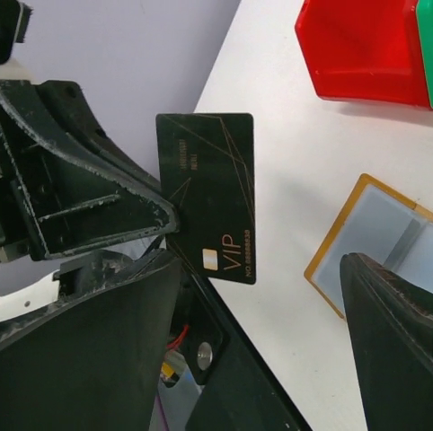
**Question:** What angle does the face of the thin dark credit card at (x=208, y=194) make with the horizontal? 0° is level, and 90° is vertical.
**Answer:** 40 degrees

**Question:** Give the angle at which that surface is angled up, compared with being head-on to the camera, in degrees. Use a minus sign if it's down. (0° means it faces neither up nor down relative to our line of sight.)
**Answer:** -13

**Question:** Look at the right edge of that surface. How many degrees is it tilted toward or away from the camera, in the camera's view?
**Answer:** 31 degrees toward

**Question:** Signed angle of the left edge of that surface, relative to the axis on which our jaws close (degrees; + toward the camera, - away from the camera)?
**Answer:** -23

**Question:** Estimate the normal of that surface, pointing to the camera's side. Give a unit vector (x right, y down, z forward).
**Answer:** x=-0.50, y=0.23, z=-0.84

